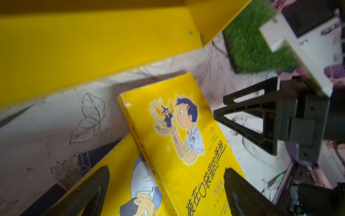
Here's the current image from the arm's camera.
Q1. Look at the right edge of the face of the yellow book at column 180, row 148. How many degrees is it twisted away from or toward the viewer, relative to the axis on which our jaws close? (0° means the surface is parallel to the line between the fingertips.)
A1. away by 31°

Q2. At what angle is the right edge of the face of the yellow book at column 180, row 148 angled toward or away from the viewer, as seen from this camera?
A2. away by 39°

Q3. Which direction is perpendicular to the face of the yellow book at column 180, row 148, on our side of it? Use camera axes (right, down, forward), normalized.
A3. (0.57, -0.33, -0.75)

